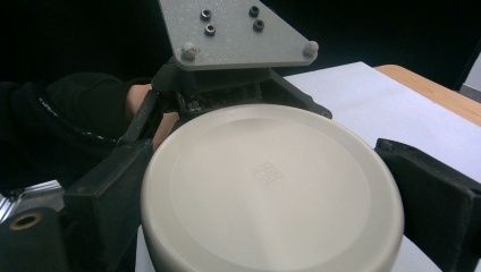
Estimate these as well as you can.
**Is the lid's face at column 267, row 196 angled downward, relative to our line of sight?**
No.

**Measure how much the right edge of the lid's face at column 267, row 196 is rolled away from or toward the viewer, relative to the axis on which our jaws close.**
0 degrees.

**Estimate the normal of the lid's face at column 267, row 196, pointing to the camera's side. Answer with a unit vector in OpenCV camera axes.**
[0.01, -0.70, -0.71]

